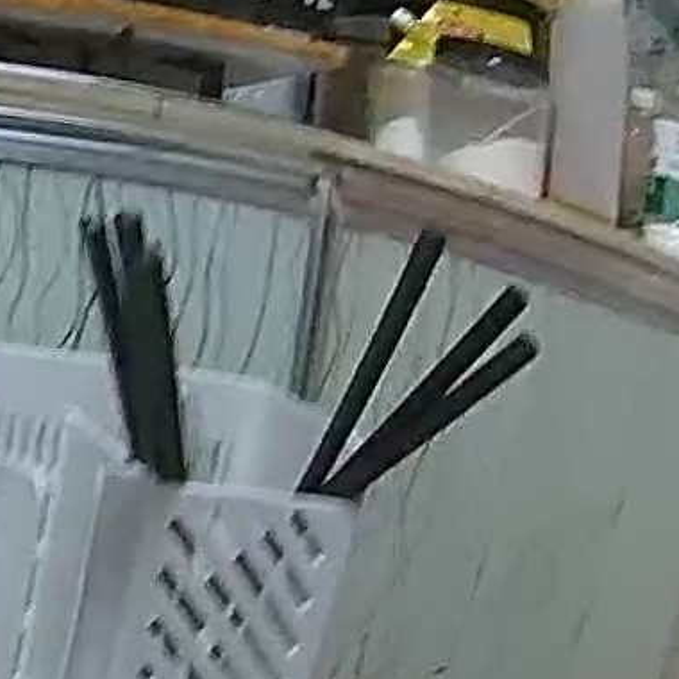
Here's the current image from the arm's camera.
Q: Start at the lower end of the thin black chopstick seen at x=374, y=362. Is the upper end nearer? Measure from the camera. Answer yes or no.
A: yes
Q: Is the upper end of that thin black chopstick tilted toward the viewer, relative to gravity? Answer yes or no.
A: yes
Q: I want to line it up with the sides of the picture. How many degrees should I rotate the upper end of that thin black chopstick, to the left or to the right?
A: turn it 27° left
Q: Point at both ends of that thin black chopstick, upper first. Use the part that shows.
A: x=437, y=230 and x=304, y=492
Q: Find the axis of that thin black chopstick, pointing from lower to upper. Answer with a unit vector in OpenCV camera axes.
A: (0.42, -0.79, -0.45)
